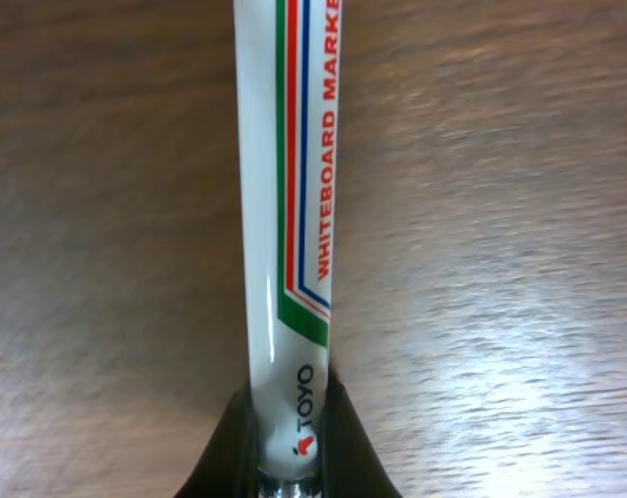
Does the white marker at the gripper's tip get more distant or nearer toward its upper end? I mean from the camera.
Nearer.

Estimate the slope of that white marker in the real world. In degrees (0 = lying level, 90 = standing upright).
3 degrees.

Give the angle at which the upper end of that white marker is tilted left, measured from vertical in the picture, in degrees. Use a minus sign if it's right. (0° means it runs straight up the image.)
0

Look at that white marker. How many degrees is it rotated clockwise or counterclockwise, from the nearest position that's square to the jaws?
0 degrees.

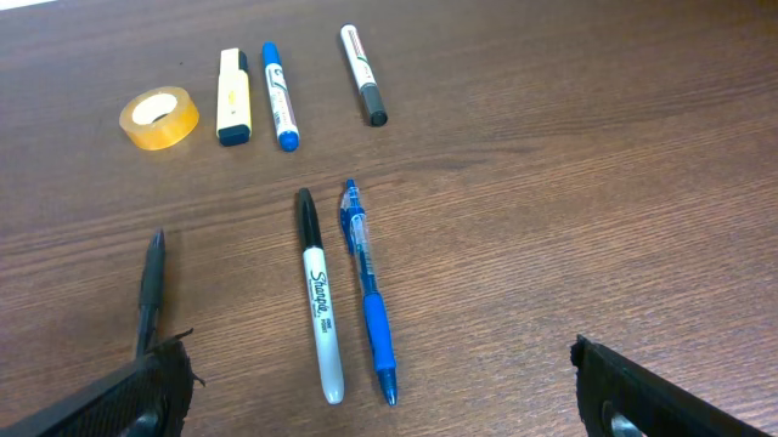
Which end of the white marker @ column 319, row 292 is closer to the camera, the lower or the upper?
Lower.

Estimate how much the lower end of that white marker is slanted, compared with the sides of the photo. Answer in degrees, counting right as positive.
9

